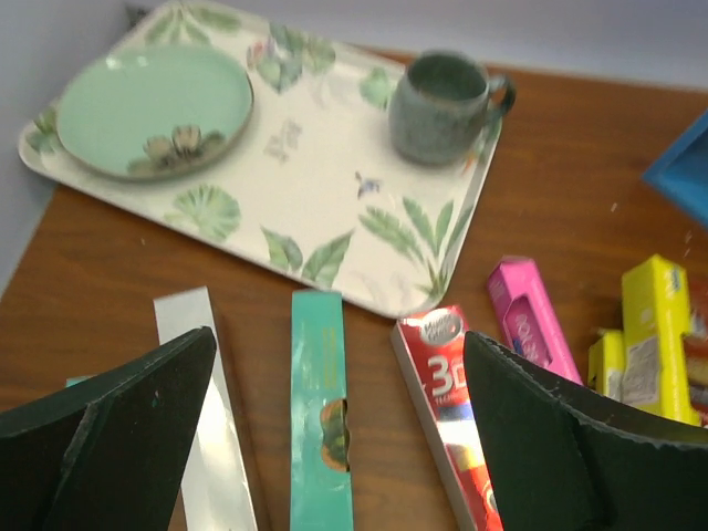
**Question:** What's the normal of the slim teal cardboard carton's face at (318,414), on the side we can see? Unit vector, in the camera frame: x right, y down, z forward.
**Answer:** (0.04, -0.46, -0.89)

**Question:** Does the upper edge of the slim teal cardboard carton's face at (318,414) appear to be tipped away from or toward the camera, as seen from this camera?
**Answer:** away from the camera

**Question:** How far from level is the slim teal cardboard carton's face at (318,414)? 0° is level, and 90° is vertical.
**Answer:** 2 degrees

